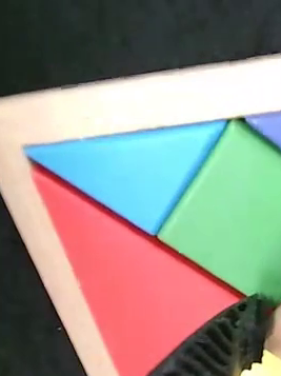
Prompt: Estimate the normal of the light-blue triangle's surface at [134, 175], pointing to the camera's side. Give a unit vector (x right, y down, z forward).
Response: x=-0.34, y=0.36, z=-0.87

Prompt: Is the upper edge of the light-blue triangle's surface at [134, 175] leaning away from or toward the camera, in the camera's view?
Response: Toward

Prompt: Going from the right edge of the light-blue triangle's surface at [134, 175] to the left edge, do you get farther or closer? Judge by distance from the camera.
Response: Farther

